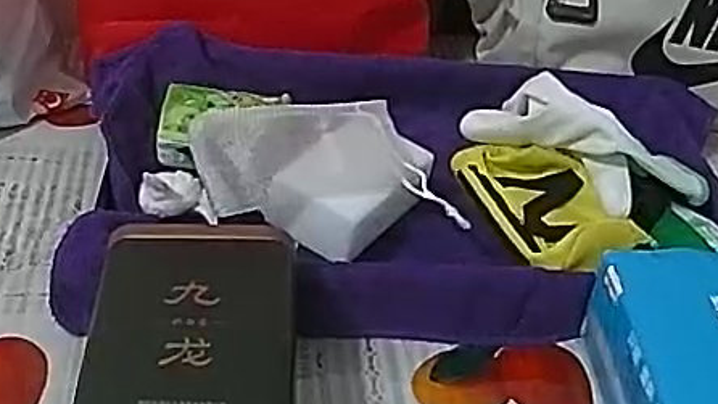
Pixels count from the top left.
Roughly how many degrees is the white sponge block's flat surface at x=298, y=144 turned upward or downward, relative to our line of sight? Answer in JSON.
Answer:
{"direction": "up", "degrees": 53}
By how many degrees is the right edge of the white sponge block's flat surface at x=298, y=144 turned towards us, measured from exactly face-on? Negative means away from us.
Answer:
-3
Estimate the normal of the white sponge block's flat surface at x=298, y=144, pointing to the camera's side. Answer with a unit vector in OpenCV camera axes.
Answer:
[0.07, -0.76, -0.65]
